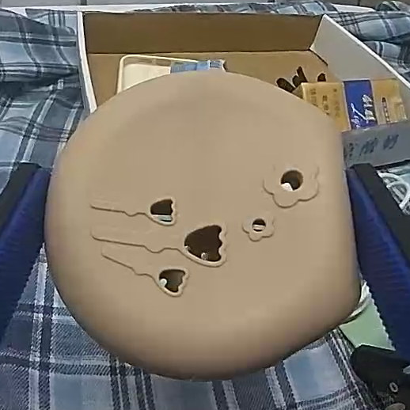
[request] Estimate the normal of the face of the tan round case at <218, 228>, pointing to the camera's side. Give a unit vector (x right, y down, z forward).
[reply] [0.03, -0.33, -0.94]
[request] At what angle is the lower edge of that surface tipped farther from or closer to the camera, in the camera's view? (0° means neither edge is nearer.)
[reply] 17 degrees closer to the camera
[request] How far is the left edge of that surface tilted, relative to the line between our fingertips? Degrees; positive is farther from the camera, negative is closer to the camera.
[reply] 0
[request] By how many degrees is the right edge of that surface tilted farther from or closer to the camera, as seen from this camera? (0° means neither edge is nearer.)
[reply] 3 degrees farther from the camera
